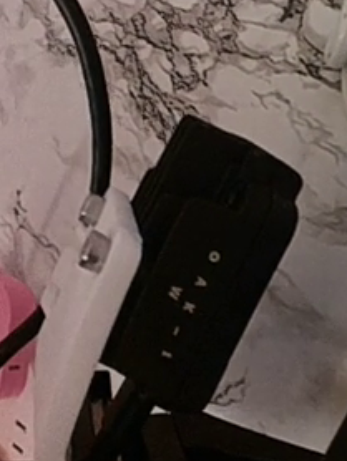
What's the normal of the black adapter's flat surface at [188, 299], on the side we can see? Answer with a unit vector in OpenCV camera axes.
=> (0.07, 0.28, -0.96)
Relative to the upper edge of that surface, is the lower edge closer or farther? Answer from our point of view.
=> Farther.
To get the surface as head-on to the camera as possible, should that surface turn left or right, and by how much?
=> Turn it left by 6 degrees.
